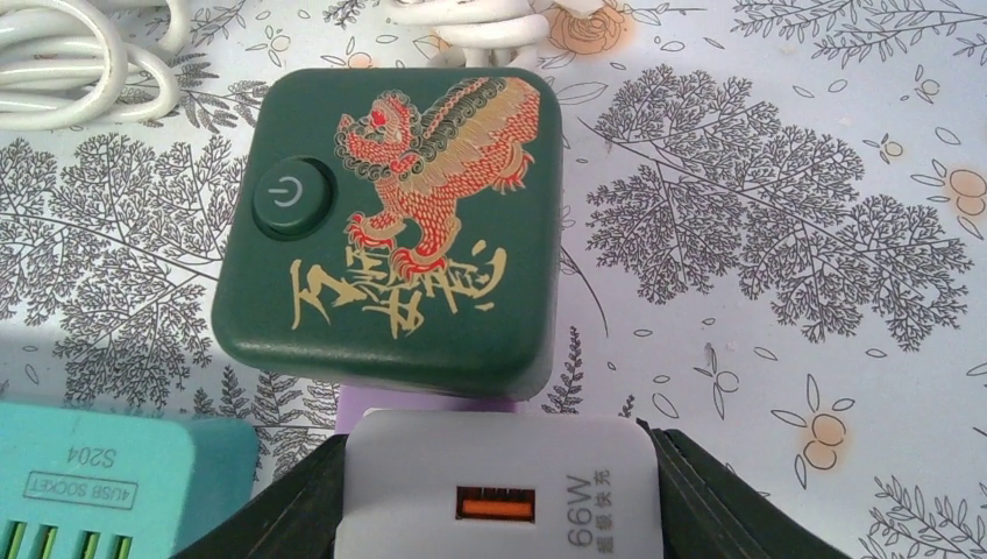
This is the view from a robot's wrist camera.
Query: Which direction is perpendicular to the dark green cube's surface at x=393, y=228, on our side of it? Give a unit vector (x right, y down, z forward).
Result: x=-0.10, y=-0.26, z=-0.96
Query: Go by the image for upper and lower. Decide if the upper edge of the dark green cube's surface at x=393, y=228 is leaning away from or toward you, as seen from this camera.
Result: Away
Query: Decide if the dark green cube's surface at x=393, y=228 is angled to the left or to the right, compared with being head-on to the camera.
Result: Left
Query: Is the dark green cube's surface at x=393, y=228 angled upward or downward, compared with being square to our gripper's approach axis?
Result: Up
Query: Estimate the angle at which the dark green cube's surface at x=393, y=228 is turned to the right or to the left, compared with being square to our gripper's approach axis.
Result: 5 degrees left
